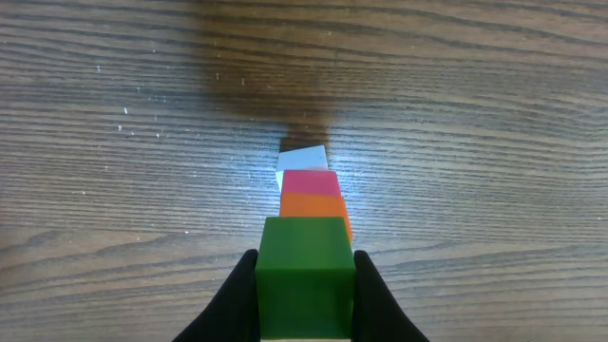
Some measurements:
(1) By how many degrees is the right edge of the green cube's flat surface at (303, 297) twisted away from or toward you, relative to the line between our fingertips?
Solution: 0°
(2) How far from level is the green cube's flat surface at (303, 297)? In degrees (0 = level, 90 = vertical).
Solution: 14°
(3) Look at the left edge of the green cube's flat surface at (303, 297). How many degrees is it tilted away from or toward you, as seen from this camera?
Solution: away by 1°
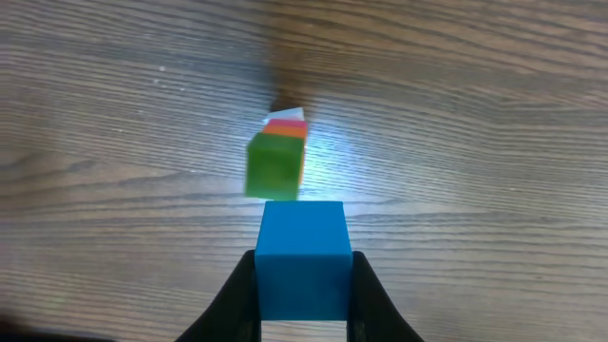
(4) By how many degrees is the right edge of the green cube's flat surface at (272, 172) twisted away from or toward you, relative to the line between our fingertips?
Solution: toward by 4°
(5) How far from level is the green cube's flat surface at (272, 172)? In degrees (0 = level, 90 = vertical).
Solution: 4°
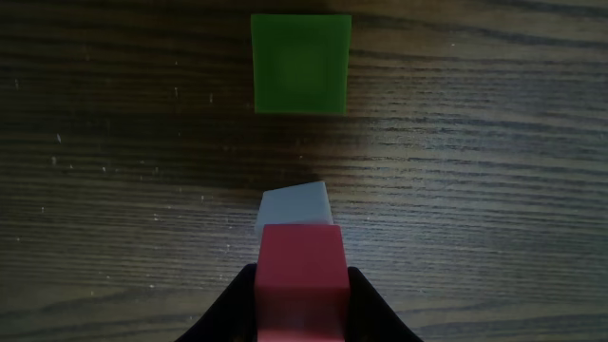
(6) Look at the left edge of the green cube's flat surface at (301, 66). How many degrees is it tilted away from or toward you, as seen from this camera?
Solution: away by 1°
